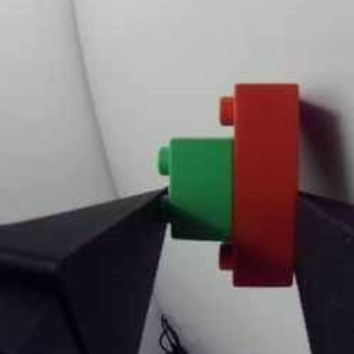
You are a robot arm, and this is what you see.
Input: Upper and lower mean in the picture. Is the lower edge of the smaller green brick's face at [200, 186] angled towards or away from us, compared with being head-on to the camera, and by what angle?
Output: away from us by 3°
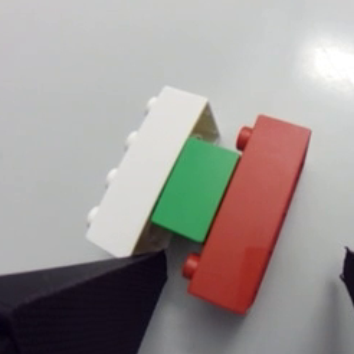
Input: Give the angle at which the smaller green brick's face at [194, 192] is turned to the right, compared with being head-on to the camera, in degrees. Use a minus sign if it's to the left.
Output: -15
